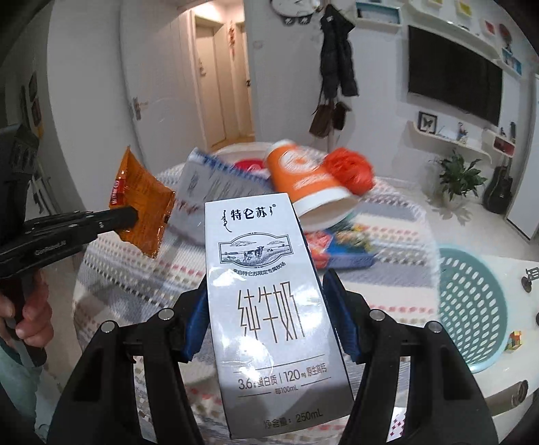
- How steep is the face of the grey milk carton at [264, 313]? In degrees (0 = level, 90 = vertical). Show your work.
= Normal (right, down, forward): x=0.00, y=-0.64, z=-0.77
Up: x=-0.08, y=-0.75, z=-0.65
Result: 10°
